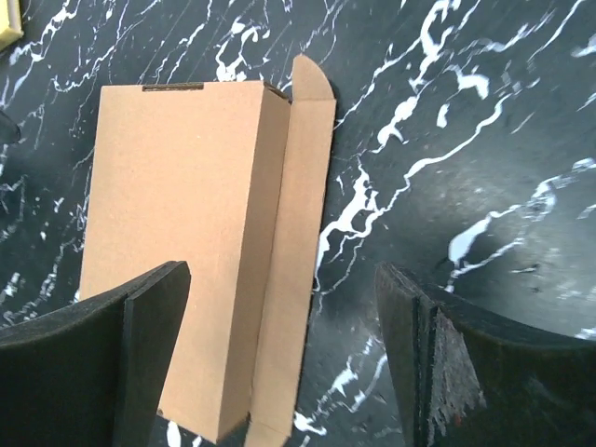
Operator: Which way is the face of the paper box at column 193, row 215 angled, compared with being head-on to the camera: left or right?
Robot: left
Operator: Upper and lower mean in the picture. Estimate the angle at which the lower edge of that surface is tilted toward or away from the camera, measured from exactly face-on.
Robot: 2 degrees toward the camera
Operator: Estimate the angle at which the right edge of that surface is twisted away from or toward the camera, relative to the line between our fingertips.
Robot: 26 degrees toward the camera
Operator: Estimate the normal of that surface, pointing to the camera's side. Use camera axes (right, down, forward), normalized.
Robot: x=-0.41, y=-0.01, z=-0.91
